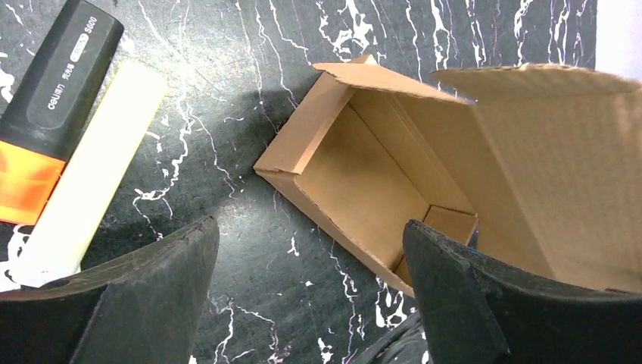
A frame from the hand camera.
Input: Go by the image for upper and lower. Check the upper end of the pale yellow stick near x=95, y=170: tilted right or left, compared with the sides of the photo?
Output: right
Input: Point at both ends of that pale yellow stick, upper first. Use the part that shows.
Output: x=147, y=67 and x=36, y=287
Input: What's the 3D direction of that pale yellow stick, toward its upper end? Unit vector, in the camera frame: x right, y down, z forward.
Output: x=0.41, y=-0.91, z=0.10
